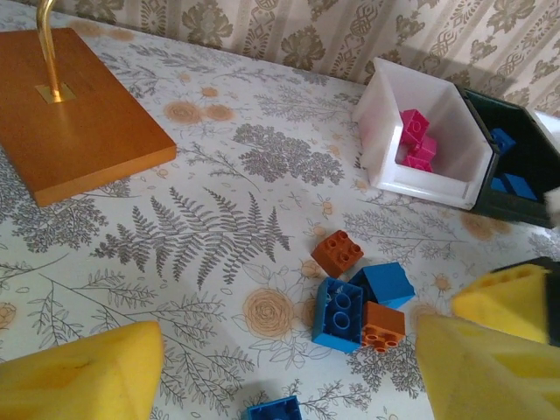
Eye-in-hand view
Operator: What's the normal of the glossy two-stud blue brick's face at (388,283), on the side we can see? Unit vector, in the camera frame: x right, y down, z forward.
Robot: (0.27, -0.62, -0.73)
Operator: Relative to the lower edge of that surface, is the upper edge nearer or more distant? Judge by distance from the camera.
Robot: more distant
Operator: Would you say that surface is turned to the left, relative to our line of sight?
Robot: nope
